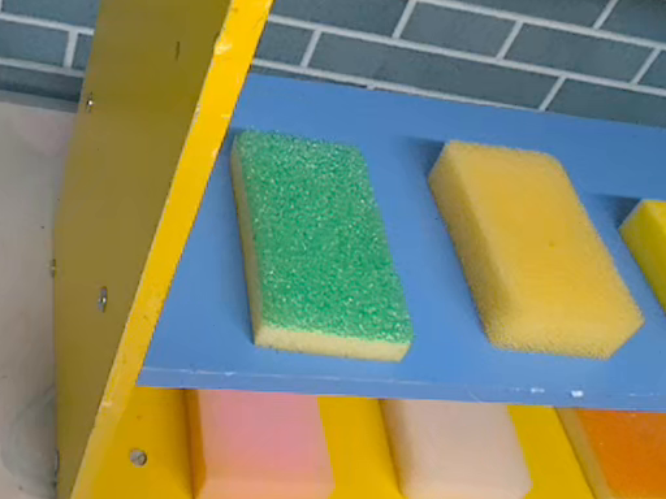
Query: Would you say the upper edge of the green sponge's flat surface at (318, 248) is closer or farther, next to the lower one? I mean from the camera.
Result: farther
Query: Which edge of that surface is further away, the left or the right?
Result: right
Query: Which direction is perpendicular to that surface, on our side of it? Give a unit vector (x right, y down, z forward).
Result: x=0.33, y=-0.63, z=-0.71
